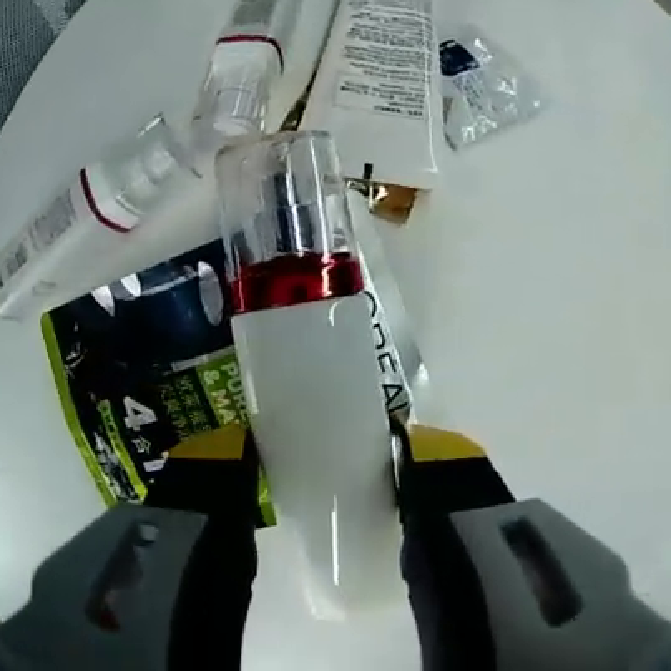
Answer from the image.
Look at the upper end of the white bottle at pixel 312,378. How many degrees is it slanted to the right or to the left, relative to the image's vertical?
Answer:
11° left.
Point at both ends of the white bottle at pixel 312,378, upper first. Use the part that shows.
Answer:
270,136 and 366,612
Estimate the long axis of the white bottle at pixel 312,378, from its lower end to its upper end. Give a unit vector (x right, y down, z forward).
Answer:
x=-0.19, y=-0.98, z=0.00
